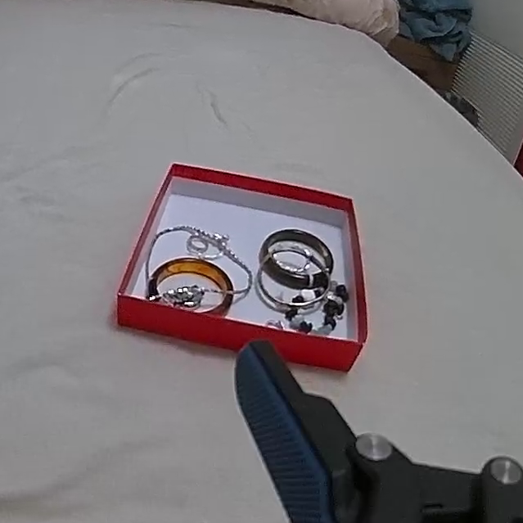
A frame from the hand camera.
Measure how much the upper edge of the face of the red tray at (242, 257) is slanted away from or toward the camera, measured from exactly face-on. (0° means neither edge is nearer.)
49° away from the camera.
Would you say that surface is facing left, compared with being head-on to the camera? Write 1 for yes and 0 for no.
0
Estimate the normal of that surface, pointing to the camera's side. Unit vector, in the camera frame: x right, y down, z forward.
(0.20, -0.74, -0.65)
